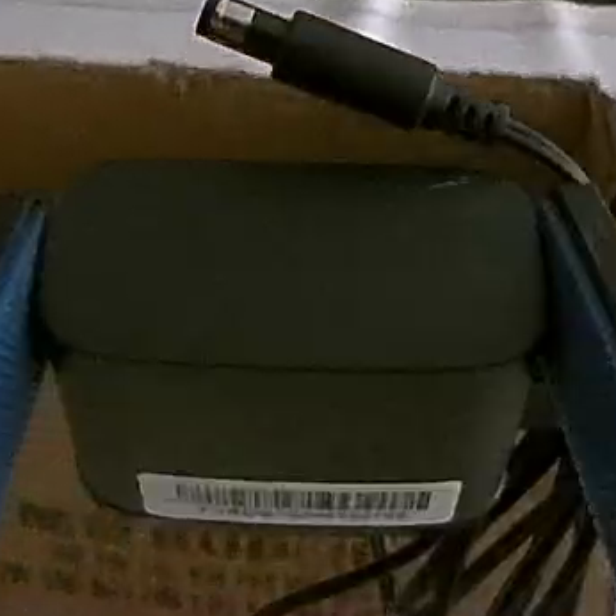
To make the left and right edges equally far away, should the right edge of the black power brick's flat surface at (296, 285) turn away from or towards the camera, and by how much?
Turn it towards the camera by 1°
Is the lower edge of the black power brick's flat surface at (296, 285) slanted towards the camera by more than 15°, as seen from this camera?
Yes
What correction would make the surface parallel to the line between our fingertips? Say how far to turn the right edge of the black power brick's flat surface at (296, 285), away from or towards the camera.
0°
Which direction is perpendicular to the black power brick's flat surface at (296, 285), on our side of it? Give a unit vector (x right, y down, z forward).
[0.02, -0.44, -0.90]
